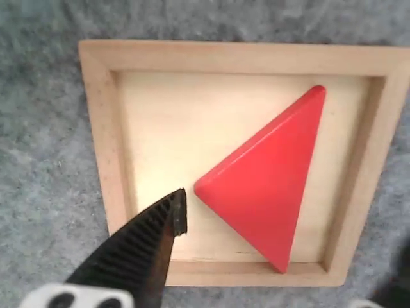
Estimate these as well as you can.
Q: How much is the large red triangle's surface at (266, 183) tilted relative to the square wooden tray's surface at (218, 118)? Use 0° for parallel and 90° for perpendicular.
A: 2°
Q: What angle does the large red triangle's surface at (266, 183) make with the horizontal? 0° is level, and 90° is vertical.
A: 2°
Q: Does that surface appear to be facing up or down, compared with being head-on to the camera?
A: down
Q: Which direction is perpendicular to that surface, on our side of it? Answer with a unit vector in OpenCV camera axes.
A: [0.02, 0.40, -0.92]
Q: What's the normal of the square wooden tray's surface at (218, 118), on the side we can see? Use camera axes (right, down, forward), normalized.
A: [0.01, 0.43, -0.90]
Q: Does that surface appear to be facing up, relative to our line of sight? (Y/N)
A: N
